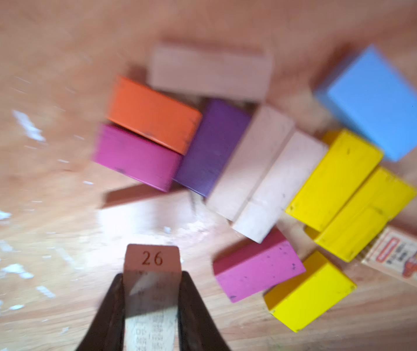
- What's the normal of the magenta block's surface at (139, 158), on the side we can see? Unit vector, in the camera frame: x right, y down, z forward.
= x=0.14, y=0.26, z=-0.96
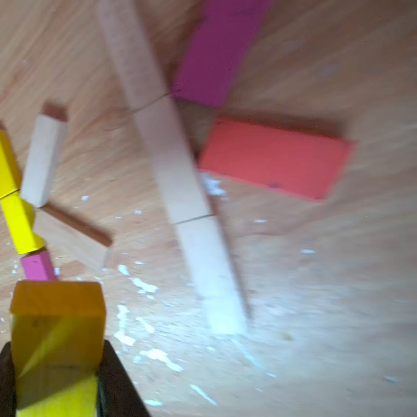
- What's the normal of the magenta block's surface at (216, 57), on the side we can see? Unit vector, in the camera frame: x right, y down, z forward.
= x=-0.01, y=0.21, z=-0.98
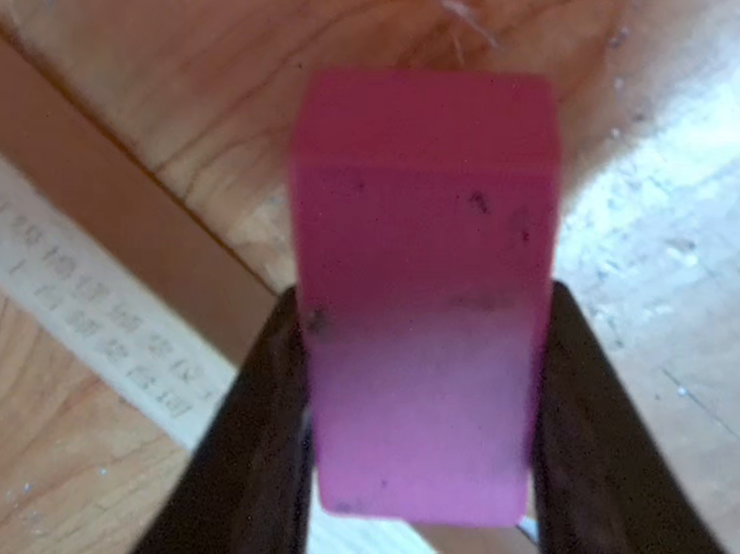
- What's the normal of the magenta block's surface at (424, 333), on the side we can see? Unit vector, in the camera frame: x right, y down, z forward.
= x=-0.14, y=0.71, z=-0.69
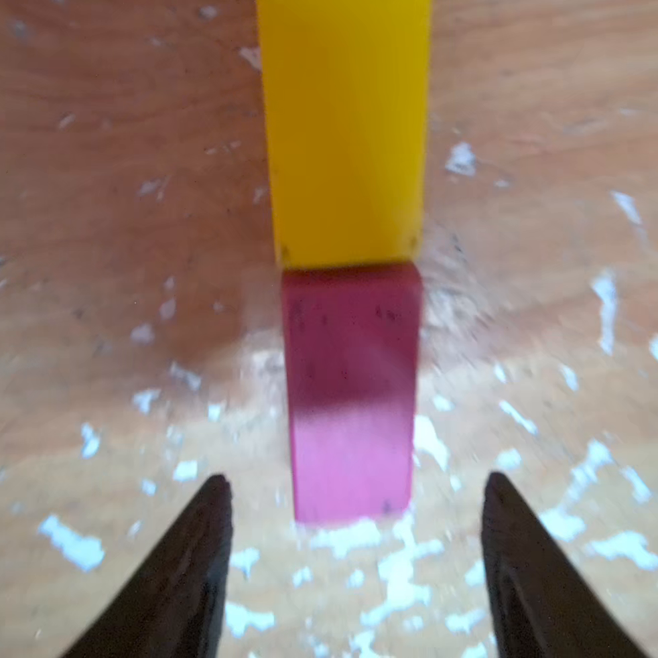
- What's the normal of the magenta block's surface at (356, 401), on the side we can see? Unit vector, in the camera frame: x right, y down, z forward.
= x=0.09, y=0.52, z=-0.85
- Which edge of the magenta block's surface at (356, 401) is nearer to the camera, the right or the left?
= left
